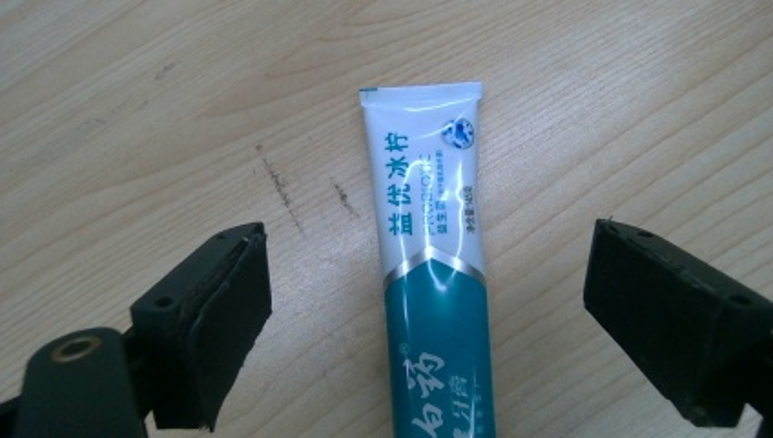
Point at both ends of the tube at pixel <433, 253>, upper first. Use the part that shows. <419, 82> and <447, 437>
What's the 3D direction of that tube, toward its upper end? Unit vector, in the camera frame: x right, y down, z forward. x=-0.05, y=-0.97, z=0.24
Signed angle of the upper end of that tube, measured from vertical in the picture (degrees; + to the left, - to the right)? 5
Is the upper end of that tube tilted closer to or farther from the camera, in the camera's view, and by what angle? farther from the camera by 10 degrees
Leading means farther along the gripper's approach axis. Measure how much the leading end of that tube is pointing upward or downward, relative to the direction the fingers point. upward by 58 degrees
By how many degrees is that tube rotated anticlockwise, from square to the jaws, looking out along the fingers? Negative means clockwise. 3
